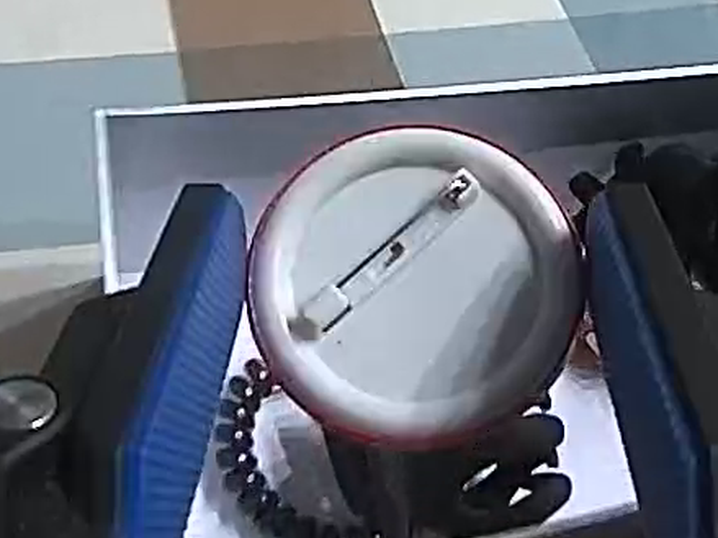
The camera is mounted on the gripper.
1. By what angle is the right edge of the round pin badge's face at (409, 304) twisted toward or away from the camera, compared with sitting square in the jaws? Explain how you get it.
Normal (right, down, forward): [-0.07, -0.28, -0.96]
Line between the fingertips: [1.00, 0.01, -0.04]
Result: 2° toward
